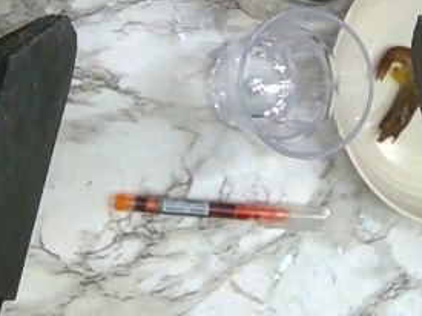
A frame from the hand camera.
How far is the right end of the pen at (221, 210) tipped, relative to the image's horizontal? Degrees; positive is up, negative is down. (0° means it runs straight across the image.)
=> -5
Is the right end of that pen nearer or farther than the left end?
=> farther
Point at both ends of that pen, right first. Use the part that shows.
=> (327, 219) and (114, 201)
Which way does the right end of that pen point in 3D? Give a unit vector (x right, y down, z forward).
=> (0.94, 0.12, 0.31)
